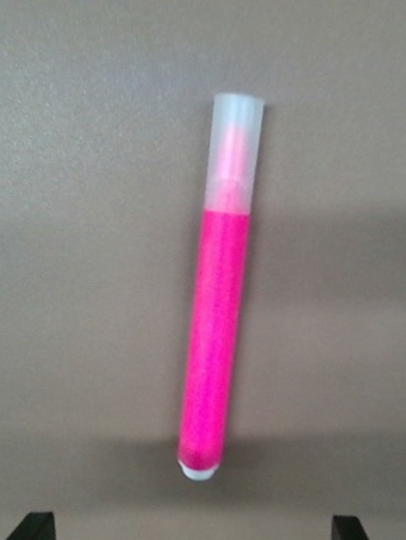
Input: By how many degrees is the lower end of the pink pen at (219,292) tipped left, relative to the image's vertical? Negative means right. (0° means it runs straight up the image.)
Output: 6
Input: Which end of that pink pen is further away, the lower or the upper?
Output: the lower end
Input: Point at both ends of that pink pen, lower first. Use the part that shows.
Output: (199,479) and (239,94)
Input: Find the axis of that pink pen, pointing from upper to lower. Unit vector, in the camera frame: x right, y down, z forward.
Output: x=-0.10, y=0.99, z=0.13
